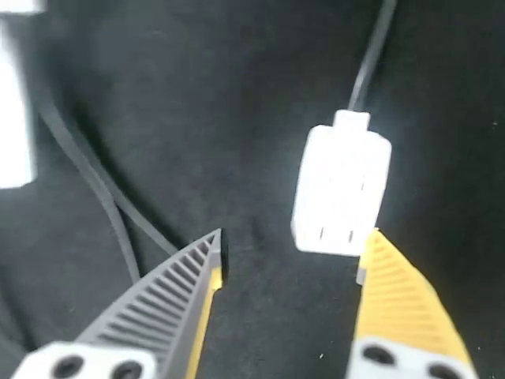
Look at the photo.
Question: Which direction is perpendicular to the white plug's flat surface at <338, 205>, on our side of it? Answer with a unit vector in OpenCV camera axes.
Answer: x=-0.03, y=0.24, z=-0.97

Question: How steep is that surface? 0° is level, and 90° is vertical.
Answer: 9 degrees

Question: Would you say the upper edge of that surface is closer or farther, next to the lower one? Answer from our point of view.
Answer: closer

